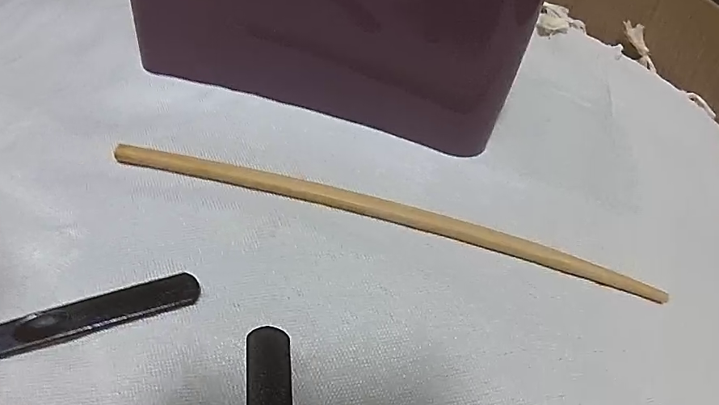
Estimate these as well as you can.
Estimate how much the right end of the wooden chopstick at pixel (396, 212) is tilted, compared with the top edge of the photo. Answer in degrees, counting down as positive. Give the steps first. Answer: Ends: right (667, 300); left (113, 153)
Result: 15
